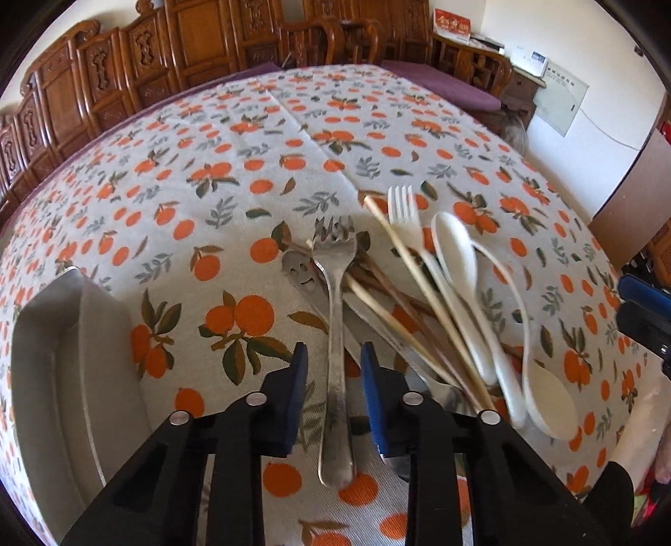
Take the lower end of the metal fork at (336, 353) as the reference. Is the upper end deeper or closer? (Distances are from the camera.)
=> deeper
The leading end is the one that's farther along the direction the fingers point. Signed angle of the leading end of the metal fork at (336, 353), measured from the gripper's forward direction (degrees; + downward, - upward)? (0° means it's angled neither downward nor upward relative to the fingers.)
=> -49
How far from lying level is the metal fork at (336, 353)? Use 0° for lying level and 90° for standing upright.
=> 3°
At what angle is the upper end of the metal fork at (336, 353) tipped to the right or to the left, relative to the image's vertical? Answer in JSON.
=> {"direction": "left", "degrees": 1}
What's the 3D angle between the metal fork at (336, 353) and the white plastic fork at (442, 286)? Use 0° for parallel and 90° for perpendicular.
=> 16°
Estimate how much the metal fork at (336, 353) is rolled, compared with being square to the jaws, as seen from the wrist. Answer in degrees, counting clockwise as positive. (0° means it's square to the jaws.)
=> -1
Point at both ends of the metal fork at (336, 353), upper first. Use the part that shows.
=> (334, 216) and (337, 489)
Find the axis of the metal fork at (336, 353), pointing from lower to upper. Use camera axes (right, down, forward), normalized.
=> (-0.01, -0.88, 0.48)
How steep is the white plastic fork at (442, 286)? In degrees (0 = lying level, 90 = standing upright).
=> 2°
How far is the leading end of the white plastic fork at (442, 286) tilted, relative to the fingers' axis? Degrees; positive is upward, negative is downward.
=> 44
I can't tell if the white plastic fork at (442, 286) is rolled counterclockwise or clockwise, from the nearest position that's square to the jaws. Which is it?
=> CCW
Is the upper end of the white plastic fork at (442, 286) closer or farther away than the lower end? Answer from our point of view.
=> farther away
